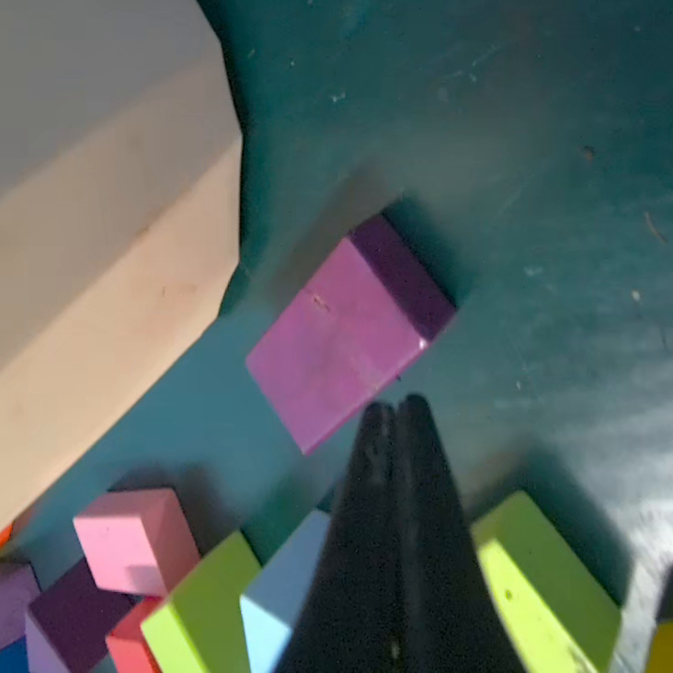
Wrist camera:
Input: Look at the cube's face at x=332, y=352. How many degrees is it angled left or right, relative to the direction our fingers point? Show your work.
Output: Normal (right, down, forward): [-0.57, 0.51, -0.64]
Fingers: [0.06, -0.73, 0.68]
Result: 31° left
